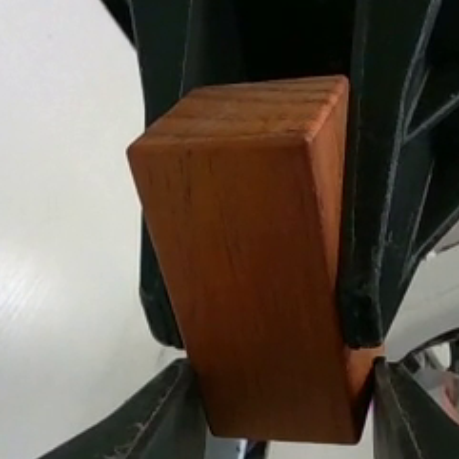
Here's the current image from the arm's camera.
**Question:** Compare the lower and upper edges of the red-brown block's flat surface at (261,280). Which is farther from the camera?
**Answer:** Lower.

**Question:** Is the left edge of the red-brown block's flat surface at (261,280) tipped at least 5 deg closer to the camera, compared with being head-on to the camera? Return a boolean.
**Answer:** False

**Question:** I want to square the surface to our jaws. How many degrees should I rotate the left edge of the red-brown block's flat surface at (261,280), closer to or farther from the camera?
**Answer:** Turn it closer to the camera by 9 deg.

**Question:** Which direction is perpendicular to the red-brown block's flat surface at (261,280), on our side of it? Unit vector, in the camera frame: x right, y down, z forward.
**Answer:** (-0.25, 0.48, -0.84)

